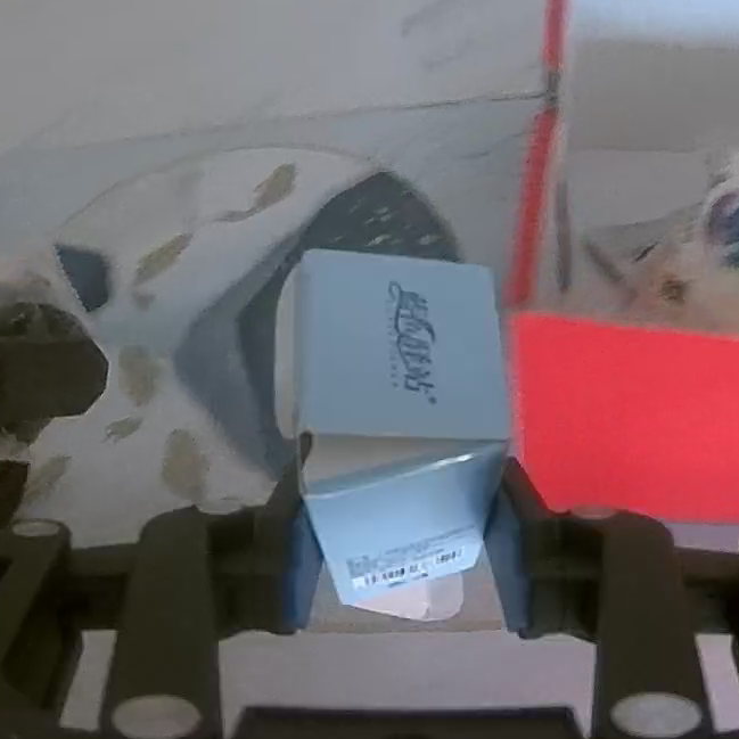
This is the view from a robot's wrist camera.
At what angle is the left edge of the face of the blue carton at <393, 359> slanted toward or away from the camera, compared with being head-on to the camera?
16 deg toward the camera
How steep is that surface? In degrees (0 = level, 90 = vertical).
24 deg
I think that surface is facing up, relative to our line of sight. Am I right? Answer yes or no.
yes
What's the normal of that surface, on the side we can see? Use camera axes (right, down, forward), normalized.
[0.21, -0.48, -0.85]
